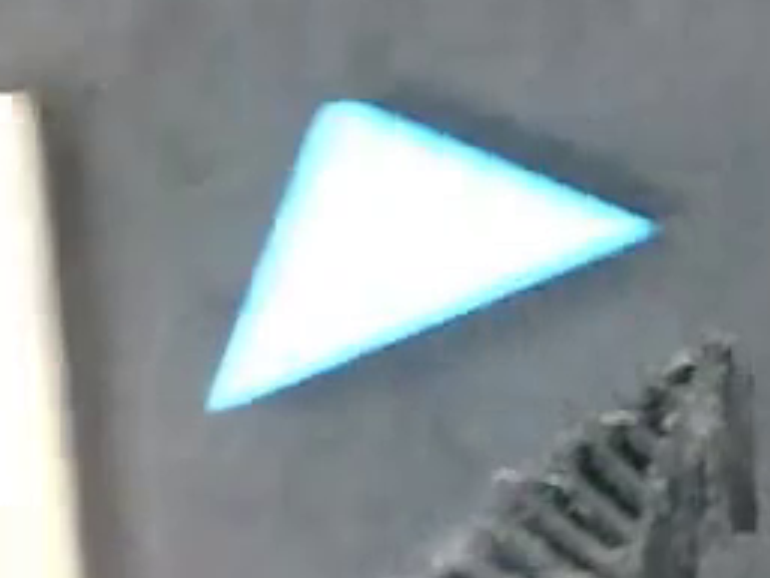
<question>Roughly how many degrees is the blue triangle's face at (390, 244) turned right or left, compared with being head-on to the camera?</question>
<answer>19 degrees left</answer>
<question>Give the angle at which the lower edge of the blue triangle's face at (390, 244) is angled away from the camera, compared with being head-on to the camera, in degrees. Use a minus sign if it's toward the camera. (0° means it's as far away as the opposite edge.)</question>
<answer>5</answer>
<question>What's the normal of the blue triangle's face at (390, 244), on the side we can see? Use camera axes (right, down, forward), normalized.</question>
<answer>(-0.33, 0.11, -0.94)</answer>
